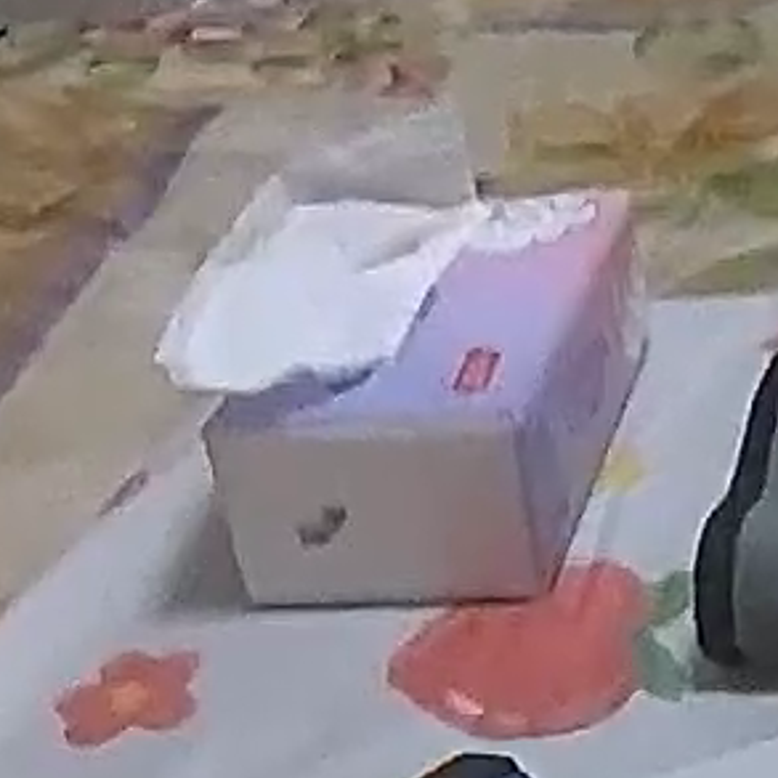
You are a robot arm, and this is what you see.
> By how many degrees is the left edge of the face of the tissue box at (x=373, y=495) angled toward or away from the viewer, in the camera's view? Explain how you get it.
Normal (right, down, forward): x=-0.30, y=0.41, z=-0.86
Result: 20 degrees away.
